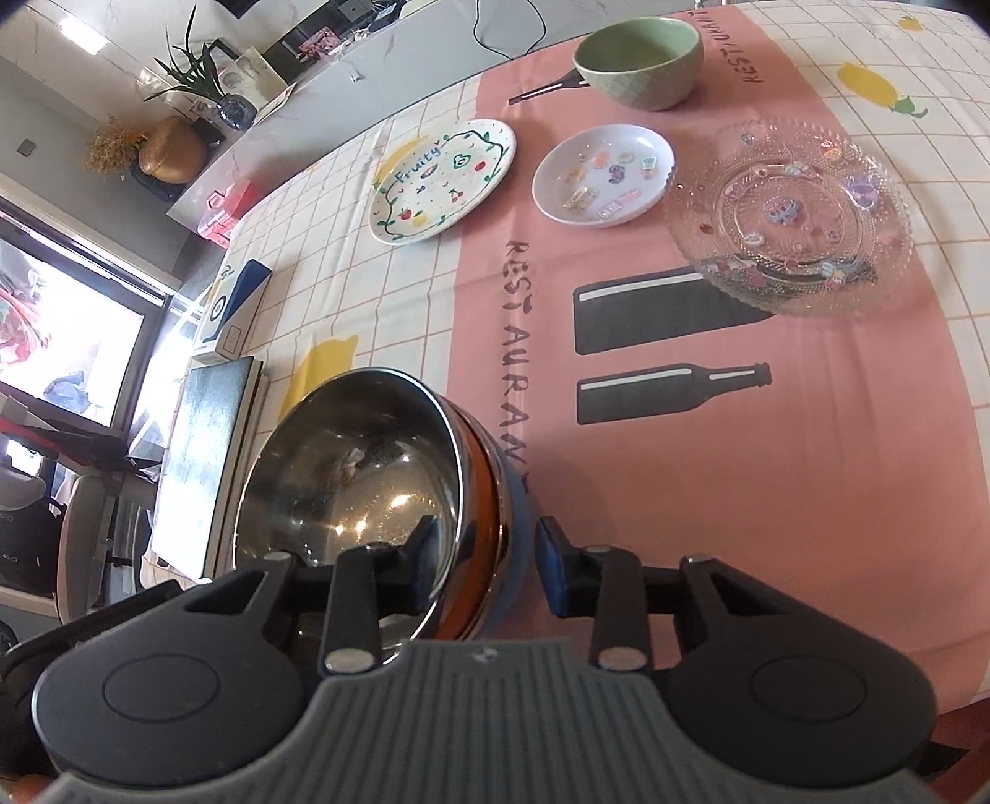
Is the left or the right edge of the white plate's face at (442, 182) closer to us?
The right edge

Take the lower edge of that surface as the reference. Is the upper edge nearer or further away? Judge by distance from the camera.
Further away

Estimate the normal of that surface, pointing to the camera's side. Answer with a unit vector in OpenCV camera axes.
(-0.48, -0.33, -0.81)

